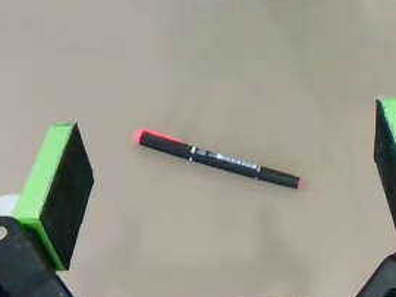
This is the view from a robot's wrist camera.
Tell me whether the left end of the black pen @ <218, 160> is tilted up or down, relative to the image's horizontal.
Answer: Up
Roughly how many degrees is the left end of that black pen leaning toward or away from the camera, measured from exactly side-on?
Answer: 6° away from the camera
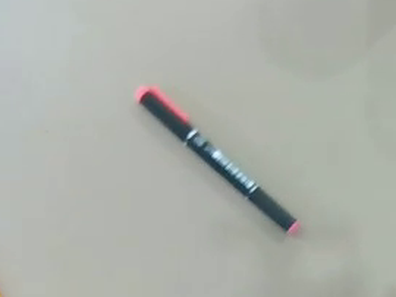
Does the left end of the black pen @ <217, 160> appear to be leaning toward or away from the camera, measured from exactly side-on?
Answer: Away from the camera
